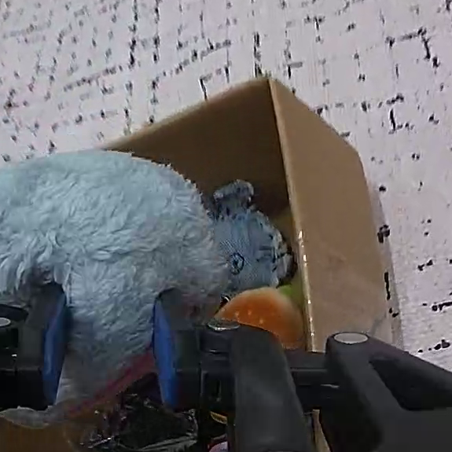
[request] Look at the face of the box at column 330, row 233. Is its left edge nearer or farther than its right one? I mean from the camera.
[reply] Nearer.
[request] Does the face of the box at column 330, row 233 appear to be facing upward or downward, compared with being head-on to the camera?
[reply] Upward.
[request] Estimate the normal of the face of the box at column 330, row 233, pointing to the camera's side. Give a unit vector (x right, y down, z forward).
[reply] (0.81, -0.32, -0.49)
